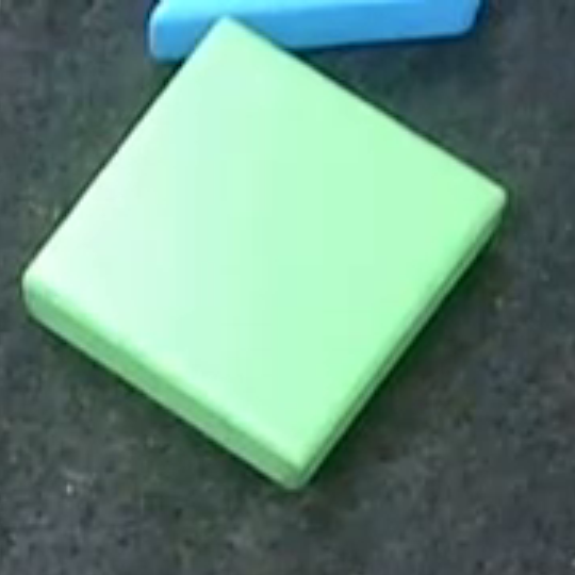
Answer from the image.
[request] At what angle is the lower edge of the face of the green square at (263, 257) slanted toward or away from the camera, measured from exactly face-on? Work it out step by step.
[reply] Normal (right, down, forward): [0.05, -0.42, -0.91]
Result: Toward by 26 degrees
